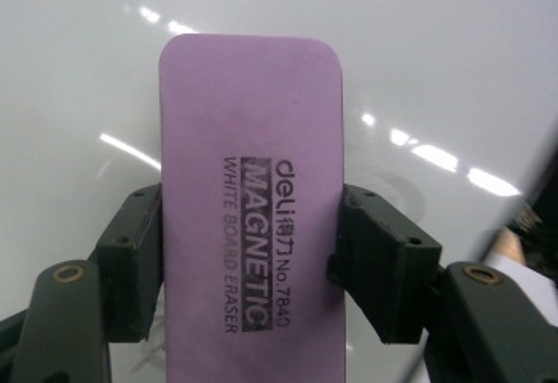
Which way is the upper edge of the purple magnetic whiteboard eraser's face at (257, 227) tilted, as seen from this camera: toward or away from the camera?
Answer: Toward the camera.
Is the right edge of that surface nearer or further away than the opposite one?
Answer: Further away.
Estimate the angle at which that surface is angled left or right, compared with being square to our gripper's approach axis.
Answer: 2° right.
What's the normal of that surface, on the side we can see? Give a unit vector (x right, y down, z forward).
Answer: x=0.20, y=0.08, z=-0.98
